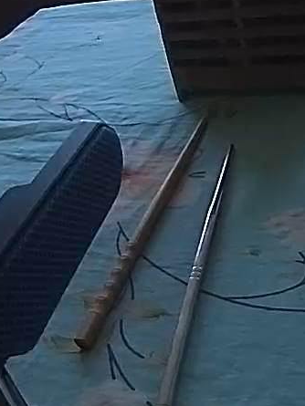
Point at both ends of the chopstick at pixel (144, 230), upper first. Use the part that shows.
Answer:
(211, 111) and (80, 349)
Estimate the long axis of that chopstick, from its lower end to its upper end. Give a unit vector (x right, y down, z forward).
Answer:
[0.35, -0.59, 0.73]
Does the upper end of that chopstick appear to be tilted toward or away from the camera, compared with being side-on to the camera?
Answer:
Away
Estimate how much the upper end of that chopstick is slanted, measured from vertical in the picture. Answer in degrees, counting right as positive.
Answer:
29
